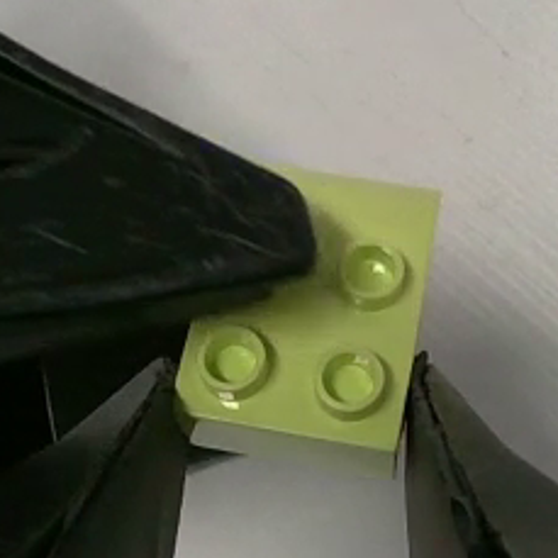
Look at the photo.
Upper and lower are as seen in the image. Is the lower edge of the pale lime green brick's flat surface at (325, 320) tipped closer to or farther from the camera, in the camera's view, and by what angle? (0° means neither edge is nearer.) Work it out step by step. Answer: Normal (right, down, forward): [-0.02, -0.40, -0.91]
Result: Closer to the camera by 21°.
